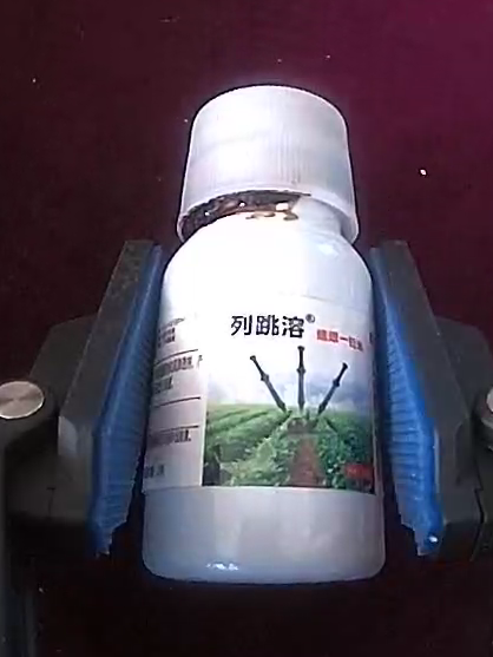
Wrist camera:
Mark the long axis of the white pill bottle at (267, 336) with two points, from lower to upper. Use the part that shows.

(263, 583) and (270, 86)

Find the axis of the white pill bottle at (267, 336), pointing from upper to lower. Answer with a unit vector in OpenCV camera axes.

[-0.03, 0.89, -0.45]

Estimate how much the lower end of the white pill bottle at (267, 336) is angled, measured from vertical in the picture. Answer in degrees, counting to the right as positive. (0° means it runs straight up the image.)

-1

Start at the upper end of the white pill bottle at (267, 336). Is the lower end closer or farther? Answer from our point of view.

closer

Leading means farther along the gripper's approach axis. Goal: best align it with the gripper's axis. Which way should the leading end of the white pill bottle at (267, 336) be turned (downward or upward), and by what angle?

turn it down by 29 degrees

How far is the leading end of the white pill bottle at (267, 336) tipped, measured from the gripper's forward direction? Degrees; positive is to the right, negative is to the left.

2

